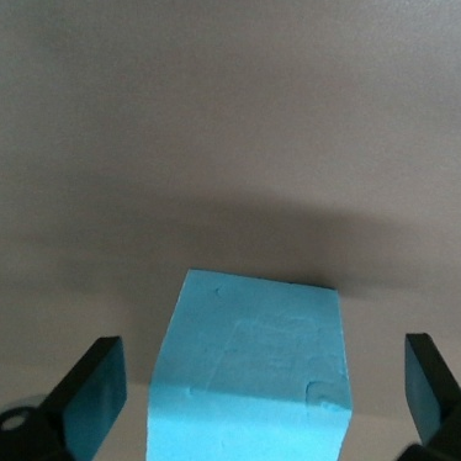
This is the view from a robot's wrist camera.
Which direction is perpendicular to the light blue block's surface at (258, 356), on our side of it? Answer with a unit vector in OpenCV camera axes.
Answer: [0.11, -0.84, -0.53]
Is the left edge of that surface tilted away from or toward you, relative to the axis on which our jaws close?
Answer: toward me
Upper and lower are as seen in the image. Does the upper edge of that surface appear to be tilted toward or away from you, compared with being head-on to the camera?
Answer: away from me
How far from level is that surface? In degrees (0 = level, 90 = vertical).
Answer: 89 degrees
